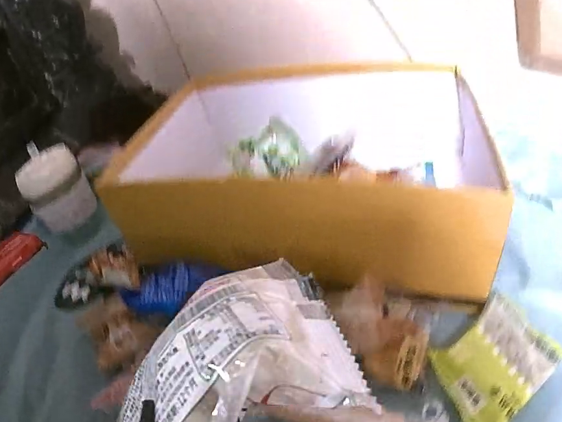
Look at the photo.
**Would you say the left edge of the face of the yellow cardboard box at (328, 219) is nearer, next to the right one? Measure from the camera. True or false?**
false

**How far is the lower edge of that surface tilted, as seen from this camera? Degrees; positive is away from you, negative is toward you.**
43

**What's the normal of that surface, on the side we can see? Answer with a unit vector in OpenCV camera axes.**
(-0.25, 0.66, -0.71)

